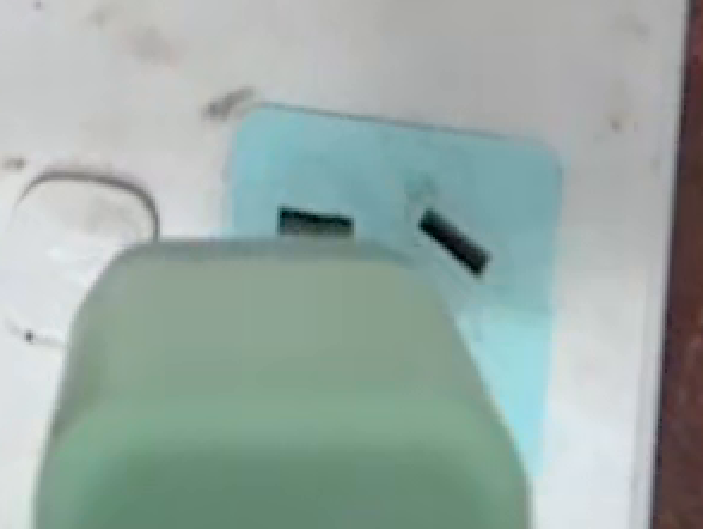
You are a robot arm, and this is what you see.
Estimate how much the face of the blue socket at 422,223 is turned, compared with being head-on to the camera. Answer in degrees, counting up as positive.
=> -5
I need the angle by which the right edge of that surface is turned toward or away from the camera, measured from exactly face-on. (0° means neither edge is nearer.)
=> 0 degrees
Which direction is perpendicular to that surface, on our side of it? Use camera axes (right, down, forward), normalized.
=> [-0.04, 0.11, -0.99]
